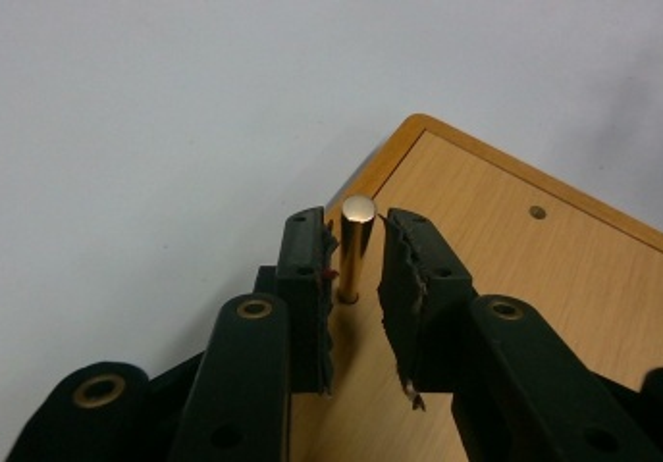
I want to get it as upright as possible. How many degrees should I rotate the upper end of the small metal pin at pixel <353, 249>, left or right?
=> turn it 6 degrees right
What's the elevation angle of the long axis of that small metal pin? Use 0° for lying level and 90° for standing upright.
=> 79 degrees
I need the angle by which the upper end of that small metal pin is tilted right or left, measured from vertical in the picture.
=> 9 degrees right
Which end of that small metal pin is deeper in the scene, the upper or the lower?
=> lower
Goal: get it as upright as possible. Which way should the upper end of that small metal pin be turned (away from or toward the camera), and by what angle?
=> turn it 10 degrees toward the camera
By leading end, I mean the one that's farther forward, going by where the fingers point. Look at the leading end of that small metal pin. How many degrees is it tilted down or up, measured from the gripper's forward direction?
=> 60 degrees down
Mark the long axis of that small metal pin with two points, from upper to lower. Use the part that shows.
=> <361, 195> and <344, 303>
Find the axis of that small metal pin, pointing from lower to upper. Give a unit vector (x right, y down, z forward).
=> x=0.06, y=-0.68, z=-0.73
